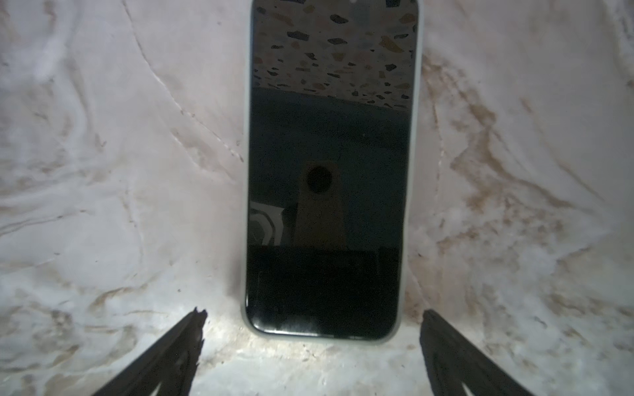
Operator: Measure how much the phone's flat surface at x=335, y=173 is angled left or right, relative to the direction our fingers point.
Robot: Left by 2 degrees.
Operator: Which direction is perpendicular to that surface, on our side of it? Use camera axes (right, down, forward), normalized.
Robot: x=0.00, y=0.06, z=-1.00
